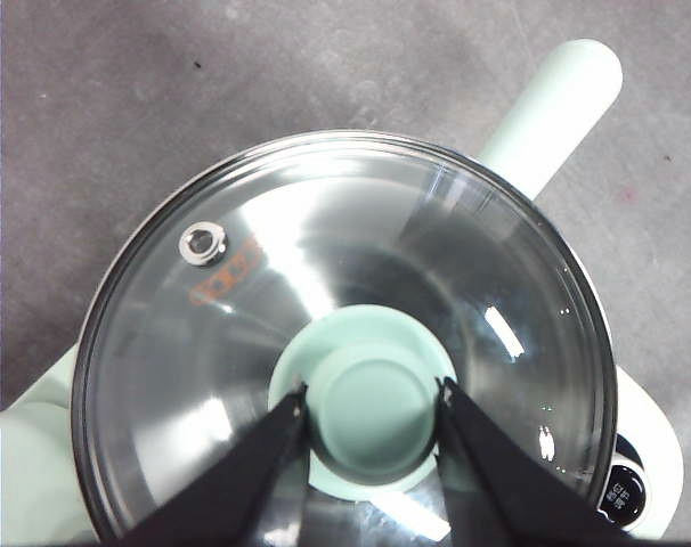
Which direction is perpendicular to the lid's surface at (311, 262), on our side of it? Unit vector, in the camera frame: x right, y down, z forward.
(0.08, 0.00, -1.00)
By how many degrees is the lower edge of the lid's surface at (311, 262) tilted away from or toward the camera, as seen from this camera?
1 degree toward
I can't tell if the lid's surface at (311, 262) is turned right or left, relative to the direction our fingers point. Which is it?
right
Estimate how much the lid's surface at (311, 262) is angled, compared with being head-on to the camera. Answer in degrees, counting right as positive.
1
